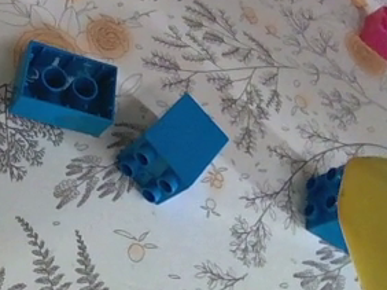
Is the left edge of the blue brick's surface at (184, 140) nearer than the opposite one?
yes
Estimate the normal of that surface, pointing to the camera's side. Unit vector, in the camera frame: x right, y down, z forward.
(0.51, -0.34, -0.79)
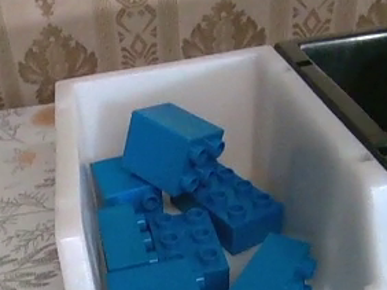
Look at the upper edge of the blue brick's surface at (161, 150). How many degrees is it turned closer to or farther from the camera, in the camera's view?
closer to the camera by 8°
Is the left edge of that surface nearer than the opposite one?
no
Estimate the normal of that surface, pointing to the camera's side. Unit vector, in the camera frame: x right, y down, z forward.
(-0.57, 0.10, -0.81)
